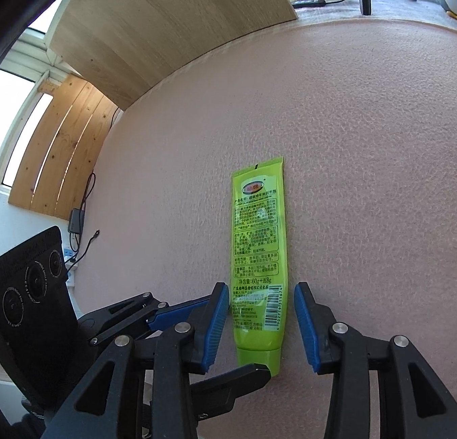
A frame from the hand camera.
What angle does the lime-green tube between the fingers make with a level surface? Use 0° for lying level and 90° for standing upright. 6 degrees
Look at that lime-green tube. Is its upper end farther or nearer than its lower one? farther
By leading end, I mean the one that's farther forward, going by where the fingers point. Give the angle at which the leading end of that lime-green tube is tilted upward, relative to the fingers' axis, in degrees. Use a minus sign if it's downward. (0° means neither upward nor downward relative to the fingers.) 56
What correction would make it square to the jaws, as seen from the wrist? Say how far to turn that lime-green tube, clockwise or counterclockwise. turn it clockwise by 1 degree
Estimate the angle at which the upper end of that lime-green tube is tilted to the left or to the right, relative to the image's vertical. 0 degrees
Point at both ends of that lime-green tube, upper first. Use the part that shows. (257, 157) and (259, 376)
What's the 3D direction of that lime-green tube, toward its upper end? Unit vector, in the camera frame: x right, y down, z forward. [0.05, -0.92, 0.38]
